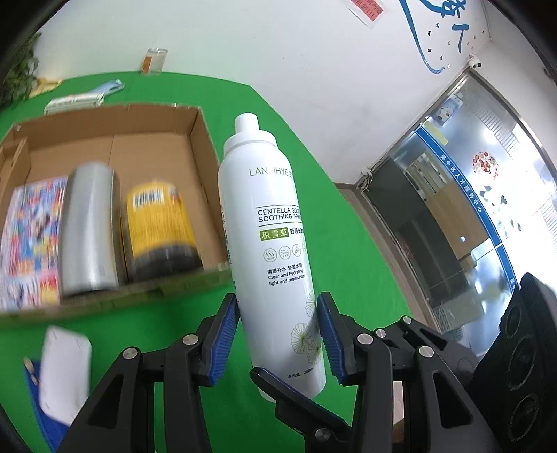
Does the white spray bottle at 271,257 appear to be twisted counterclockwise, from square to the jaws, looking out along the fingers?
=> yes
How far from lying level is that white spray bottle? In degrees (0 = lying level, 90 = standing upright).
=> 22°
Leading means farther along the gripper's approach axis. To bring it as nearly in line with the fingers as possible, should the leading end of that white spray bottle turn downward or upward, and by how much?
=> turn it downward by 72°
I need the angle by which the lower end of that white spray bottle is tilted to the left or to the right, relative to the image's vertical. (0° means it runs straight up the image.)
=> to the right by 11°
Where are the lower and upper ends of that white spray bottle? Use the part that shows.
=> 301,399 and 244,113
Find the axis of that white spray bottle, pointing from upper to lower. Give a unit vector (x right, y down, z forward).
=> x=0.19, y=0.97, z=-0.12
